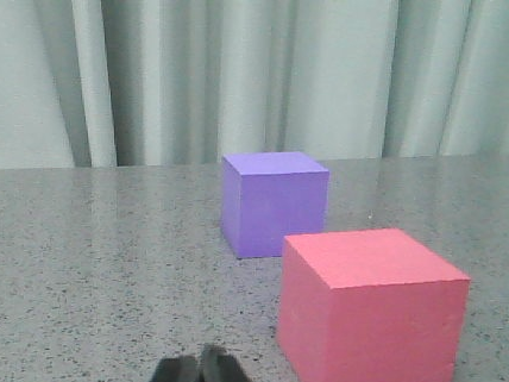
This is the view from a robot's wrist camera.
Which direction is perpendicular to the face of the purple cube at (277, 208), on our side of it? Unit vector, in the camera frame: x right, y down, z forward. x=0.26, y=0.29, z=-0.92
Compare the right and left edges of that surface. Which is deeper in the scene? Right.
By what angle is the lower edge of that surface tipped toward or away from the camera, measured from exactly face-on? 20° away.
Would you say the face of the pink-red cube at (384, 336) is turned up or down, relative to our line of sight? Down.
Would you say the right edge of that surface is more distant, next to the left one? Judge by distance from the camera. Yes.
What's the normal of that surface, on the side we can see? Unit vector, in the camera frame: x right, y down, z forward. x=0.25, y=0.28, z=-0.93
